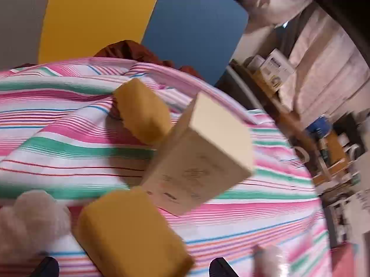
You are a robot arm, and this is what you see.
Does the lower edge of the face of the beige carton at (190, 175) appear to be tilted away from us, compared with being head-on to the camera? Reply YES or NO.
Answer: YES
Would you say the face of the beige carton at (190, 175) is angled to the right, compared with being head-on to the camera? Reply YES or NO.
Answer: NO
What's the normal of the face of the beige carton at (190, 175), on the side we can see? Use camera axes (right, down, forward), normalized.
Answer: x=-0.18, y=0.59, z=-0.79
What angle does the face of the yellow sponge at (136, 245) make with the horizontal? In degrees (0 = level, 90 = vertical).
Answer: 11°
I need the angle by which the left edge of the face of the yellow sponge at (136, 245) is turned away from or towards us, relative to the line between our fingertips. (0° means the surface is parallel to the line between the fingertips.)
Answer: towards by 23°
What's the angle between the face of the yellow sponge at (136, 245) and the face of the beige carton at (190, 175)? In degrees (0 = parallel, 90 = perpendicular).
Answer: 85°
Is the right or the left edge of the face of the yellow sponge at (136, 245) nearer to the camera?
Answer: left
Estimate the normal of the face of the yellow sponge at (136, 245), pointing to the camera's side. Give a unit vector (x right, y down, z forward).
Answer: x=0.62, y=-0.48, z=-0.62
